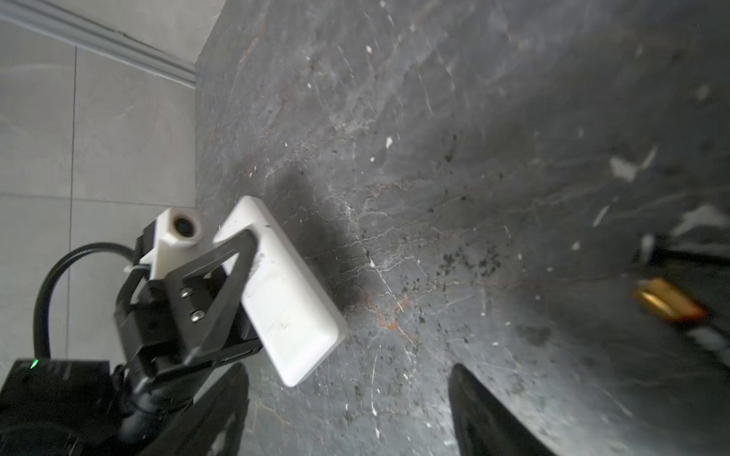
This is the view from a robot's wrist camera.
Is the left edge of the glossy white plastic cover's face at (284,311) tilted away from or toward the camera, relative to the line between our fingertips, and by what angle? away by 29 deg
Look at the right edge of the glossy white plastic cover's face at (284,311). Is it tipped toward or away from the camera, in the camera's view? toward
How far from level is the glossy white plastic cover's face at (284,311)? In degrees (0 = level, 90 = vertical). 18 deg
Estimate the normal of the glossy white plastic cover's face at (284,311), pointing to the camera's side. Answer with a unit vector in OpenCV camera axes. [-0.42, -0.14, -0.90]
